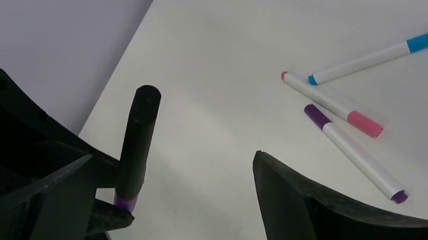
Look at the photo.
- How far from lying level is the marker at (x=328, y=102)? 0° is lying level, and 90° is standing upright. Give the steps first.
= Ends: right (x=379, y=134); left (x=282, y=73)
Axis, left to right (right, down, forward): (0.55, 0.54, -0.63)
Up: (-0.60, -0.25, -0.76)
Result: 0 degrees
